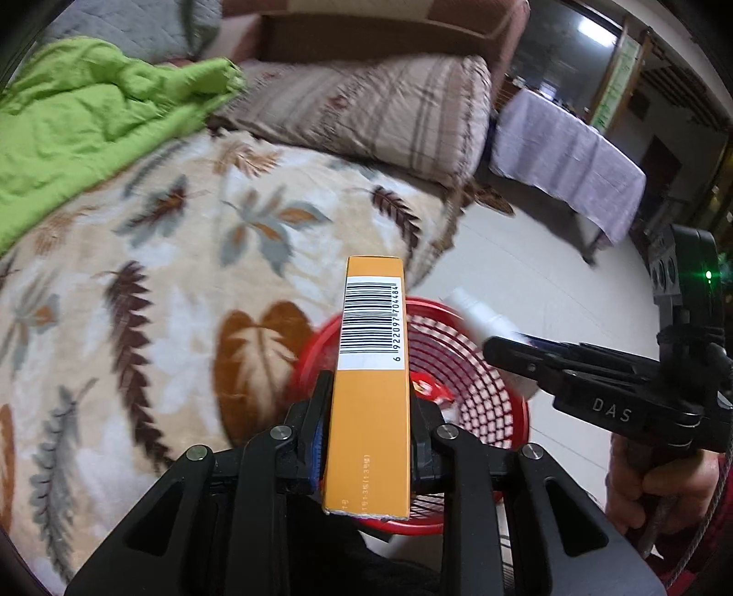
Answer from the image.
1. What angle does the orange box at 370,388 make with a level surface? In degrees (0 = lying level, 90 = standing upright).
1 degree
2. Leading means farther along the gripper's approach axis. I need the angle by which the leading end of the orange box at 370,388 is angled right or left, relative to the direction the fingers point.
Right by 4 degrees
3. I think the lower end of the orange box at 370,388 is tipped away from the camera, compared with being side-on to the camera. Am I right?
No
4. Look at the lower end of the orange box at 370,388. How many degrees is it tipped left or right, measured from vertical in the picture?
Left by 3 degrees
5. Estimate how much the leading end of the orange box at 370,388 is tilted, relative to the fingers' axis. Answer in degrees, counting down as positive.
-36
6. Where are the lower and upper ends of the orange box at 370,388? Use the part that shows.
363,519 and 375,256
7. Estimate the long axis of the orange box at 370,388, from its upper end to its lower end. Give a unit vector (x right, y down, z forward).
[-0.05, 0.76, -0.64]
